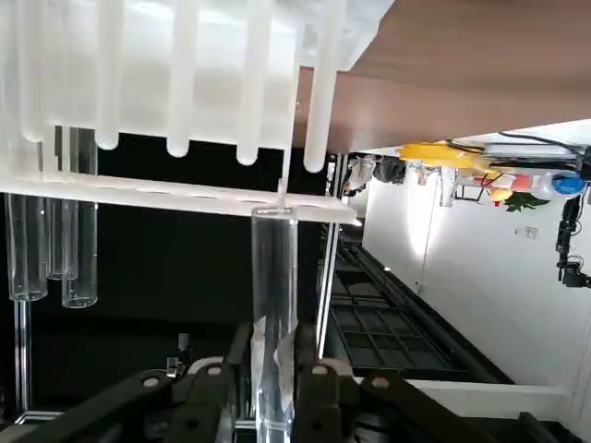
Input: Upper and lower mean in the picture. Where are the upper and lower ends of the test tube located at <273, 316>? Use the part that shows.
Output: <276, 207> and <270, 442>
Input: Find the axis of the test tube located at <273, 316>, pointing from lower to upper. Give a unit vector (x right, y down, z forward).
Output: x=0.03, y=-1.00, z=-0.08
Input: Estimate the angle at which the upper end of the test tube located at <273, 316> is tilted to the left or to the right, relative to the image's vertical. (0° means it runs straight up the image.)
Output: 1 deg right
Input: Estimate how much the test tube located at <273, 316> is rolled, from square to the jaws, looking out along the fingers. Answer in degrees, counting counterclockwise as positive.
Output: -2
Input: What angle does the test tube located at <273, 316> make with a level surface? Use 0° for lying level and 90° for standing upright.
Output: 85 deg
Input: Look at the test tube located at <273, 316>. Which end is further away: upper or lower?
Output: Lower
